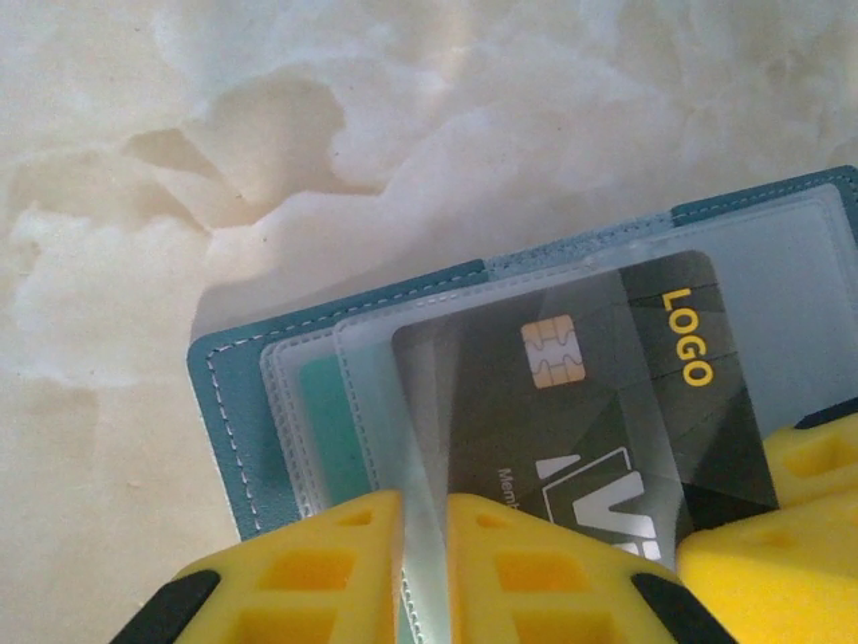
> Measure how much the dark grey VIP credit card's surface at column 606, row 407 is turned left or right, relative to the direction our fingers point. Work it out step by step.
Normal (right, down, forward): (-0.10, -0.05, -0.99)
Fingers: (-0.01, -0.43, 0.90)
Result: left by 7 deg
